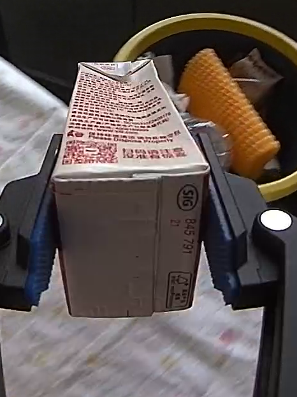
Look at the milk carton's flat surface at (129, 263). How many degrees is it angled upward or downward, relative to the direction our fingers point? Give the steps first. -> Normal (right, down, forward): [0.06, 0.65, -0.76]
Fingers: [-0.07, -0.59, 0.80]
Result: Down by 4°
